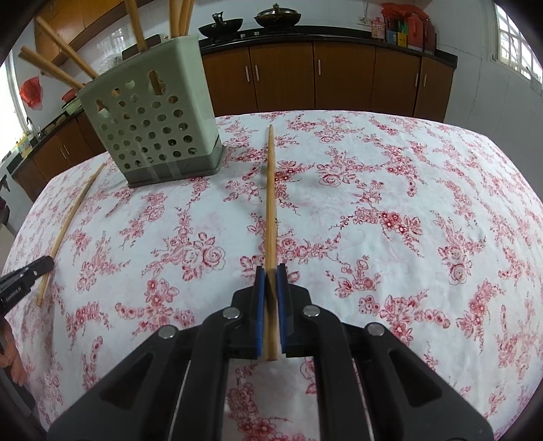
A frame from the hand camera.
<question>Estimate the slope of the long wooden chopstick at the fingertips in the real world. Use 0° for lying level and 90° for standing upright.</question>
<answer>1 deg</answer>
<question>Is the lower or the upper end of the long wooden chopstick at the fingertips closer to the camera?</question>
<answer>Lower</answer>
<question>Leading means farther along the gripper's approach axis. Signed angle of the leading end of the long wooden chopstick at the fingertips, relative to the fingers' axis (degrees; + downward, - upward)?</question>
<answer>-35</answer>
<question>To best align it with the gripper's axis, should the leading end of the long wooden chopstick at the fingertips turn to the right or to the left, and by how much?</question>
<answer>0 deg</answer>
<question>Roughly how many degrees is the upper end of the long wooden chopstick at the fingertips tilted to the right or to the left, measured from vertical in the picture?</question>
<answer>0 deg</answer>
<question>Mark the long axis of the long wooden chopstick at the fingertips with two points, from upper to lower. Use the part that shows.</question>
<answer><270, 124> and <271, 360></answer>
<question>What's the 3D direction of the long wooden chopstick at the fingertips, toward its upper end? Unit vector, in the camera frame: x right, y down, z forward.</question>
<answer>x=0.00, y=-0.76, z=0.65</answer>
